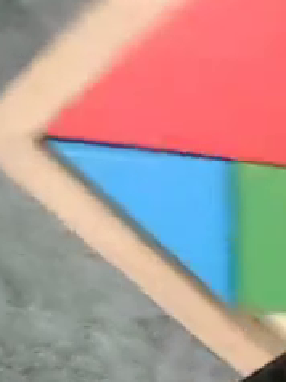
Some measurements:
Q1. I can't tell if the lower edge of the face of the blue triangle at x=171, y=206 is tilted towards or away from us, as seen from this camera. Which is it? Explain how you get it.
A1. Normal (right, down, forward): (-0.30, 0.48, -0.82)
Result: away

